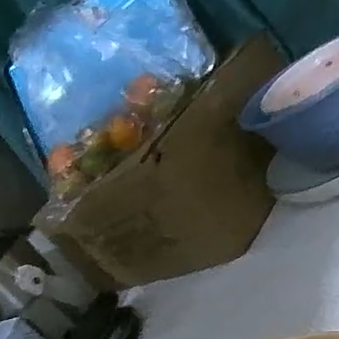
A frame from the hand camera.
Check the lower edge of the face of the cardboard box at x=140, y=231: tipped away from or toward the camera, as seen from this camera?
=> away from the camera
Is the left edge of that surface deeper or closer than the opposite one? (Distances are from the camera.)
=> deeper
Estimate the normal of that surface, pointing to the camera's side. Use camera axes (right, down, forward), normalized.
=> [-0.46, 0.66, -0.60]
